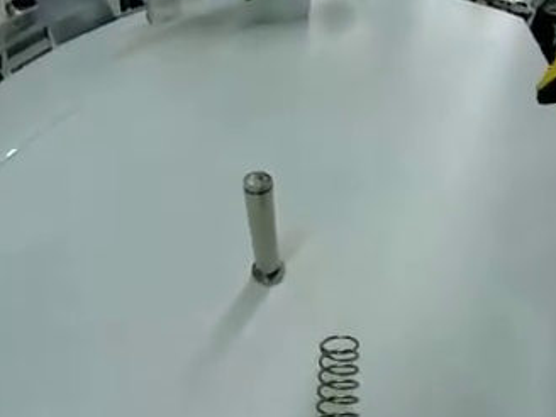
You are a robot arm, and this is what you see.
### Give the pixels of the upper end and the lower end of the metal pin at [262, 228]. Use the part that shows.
[256, 171] and [270, 284]

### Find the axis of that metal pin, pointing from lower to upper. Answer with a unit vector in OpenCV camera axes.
[-0.06, -0.75, -0.66]

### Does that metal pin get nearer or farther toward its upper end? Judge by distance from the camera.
nearer

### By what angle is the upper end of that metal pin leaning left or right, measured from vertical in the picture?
left by 7 deg

